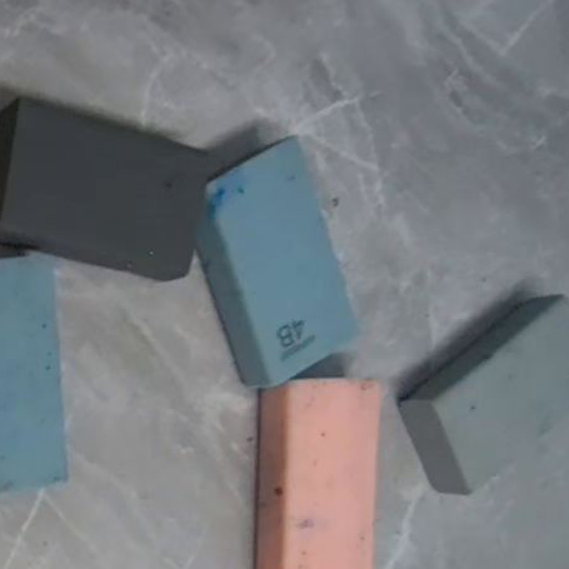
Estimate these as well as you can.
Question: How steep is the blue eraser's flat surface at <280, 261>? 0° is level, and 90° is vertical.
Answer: 1 deg.

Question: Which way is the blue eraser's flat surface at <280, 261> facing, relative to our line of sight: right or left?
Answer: Right.

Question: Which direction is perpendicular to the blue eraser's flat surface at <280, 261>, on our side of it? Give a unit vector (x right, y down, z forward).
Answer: [0.67, -0.09, -0.74]

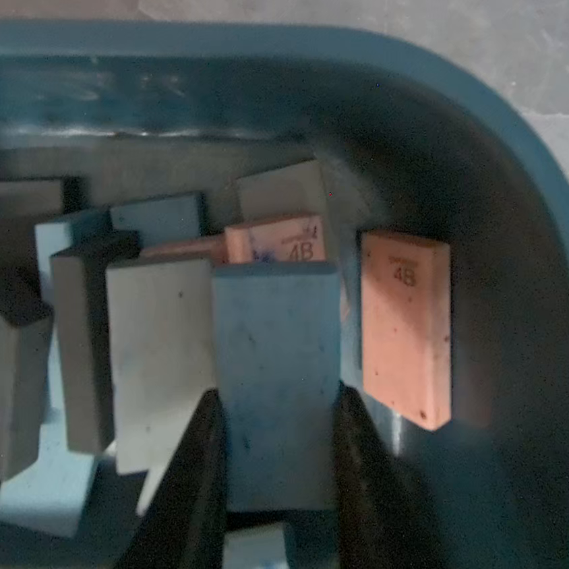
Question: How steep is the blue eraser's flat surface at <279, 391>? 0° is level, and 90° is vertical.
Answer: 2 deg.

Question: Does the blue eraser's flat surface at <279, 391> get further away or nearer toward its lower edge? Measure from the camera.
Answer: Further away.

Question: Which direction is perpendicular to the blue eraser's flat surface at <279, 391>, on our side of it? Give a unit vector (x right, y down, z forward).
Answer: [0.01, 0.33, -0.94]

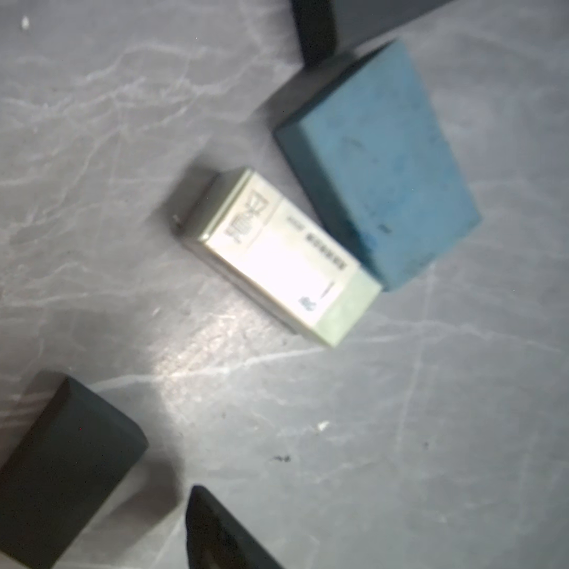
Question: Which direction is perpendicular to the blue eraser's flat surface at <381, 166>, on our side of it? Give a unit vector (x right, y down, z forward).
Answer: [0.58, 0.17, -0.80]

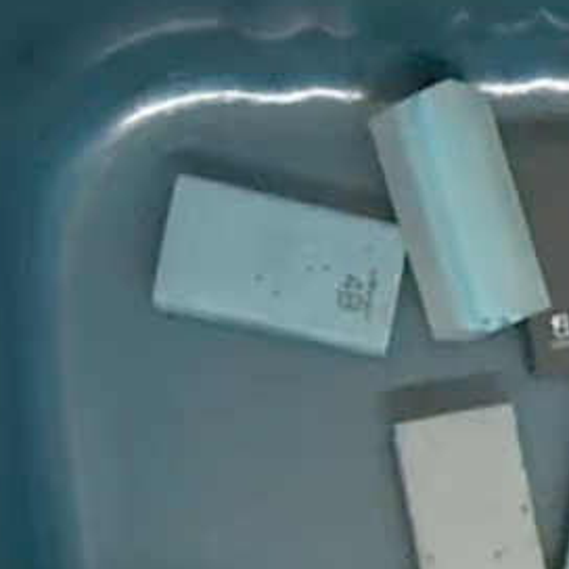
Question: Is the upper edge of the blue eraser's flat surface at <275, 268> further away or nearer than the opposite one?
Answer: Further away.

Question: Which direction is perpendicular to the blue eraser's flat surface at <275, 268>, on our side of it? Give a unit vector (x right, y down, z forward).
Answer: [-0.04, -0.22, -0.98]

